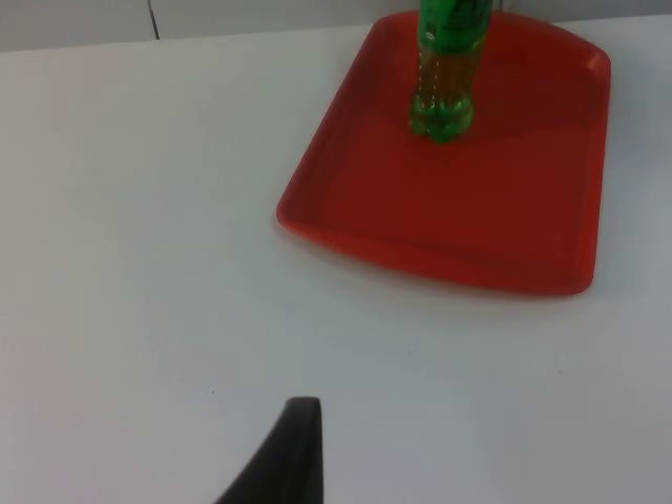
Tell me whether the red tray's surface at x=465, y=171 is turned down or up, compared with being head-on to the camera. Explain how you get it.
Normal (right, down, forward): x=0.00, y=-0.65, z=-0.76
Result: Up.
